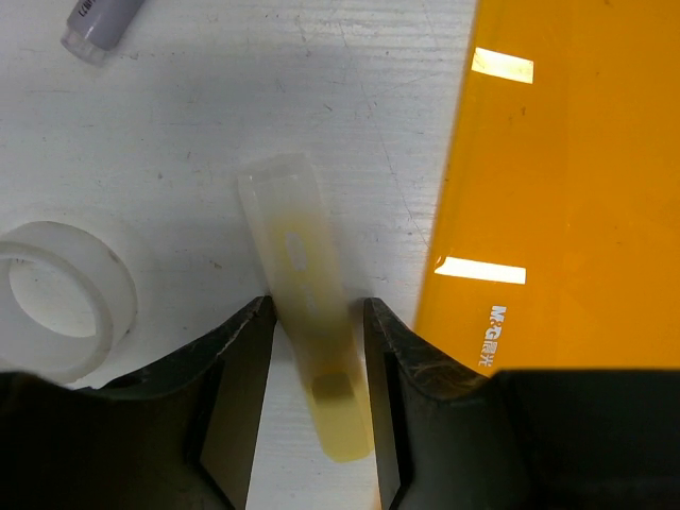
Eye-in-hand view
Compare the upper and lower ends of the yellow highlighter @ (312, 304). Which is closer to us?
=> The upper end
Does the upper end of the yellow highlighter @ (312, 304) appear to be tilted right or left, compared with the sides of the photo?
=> Left
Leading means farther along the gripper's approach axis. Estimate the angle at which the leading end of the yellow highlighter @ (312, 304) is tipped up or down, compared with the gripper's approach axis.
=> 55° up
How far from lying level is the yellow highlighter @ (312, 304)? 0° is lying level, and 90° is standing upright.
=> 6°
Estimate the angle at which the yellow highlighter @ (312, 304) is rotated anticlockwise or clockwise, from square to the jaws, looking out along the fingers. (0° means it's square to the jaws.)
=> 16° anticlockwise
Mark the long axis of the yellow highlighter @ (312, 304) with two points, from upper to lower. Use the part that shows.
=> (272, 158) and (355, 460)
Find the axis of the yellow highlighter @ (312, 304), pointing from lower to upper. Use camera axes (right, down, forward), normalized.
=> [-0.23, -0.94, -0.26]
